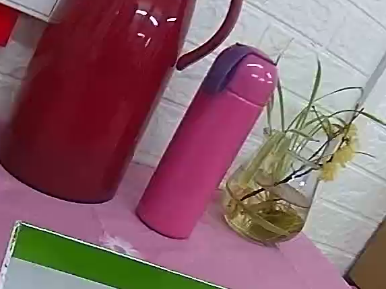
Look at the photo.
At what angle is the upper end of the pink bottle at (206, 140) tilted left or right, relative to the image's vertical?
29° right.
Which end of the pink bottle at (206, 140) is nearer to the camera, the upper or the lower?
Upper.
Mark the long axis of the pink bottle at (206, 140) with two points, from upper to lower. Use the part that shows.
(256, 50) and (157, 232)
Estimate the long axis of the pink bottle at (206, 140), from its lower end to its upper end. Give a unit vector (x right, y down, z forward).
x=0.45, y=-0.85, z=-0.26
